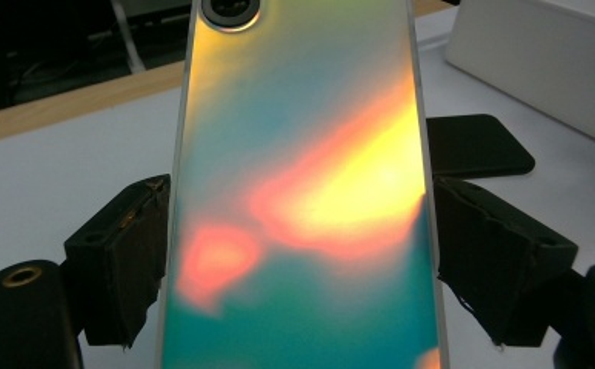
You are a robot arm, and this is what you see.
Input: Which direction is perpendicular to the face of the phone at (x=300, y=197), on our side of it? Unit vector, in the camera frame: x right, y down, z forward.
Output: [0.07, -0.17, -0.98]
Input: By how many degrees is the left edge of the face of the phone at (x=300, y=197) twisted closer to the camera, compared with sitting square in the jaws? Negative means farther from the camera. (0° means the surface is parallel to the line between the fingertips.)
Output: 0
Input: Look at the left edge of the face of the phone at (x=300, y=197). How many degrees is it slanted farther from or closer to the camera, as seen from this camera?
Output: Closer by 5 deg.
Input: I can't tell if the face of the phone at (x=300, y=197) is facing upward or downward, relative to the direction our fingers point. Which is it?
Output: Up.
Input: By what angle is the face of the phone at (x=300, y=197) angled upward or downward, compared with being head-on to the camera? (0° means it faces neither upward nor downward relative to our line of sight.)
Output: Up by 7 deg.
